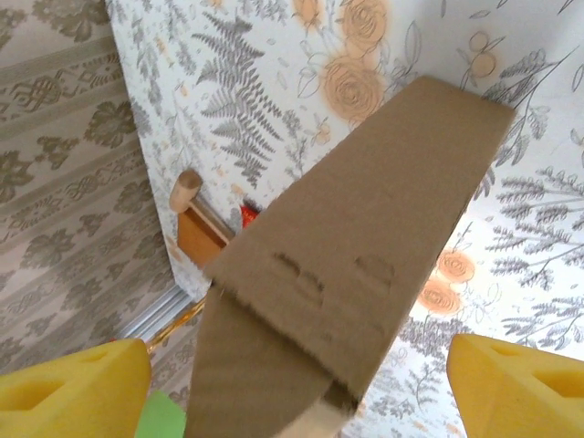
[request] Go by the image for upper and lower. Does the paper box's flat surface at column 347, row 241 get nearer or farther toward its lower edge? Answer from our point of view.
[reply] Nearer.
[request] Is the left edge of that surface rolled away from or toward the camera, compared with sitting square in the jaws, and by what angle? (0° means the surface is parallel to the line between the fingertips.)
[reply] Toward by 6 degrees.
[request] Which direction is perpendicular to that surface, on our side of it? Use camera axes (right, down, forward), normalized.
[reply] [0.09, -0.62, -0.78]
